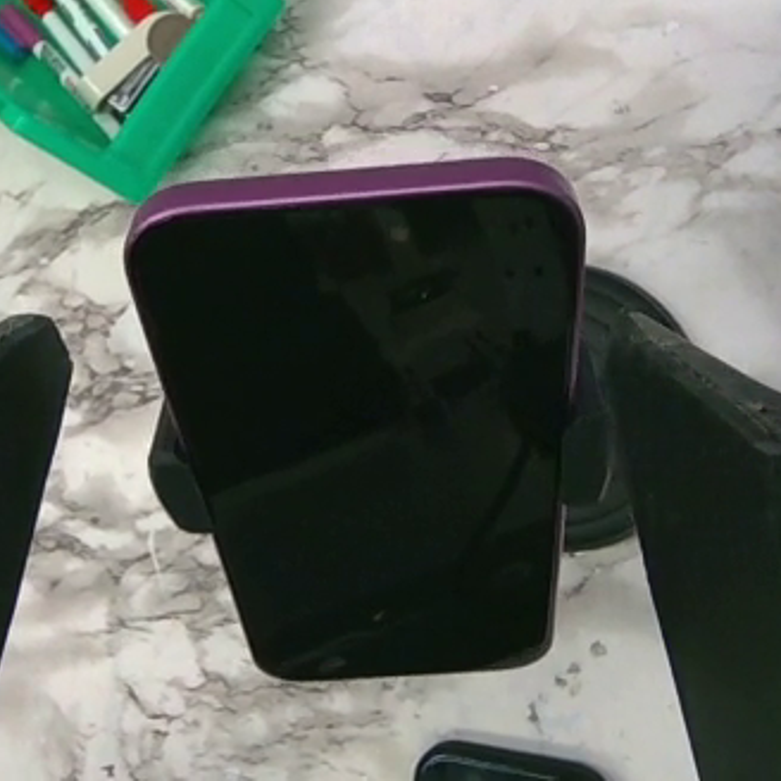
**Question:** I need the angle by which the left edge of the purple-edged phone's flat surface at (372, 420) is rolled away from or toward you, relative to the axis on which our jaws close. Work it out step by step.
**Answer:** Normal (right, down, forward): x=0.05, y=0.74, z=-0.67
Line between the fingertips: x=1.00, y=-0.02, z=0.01
Result: 2 degrees toward

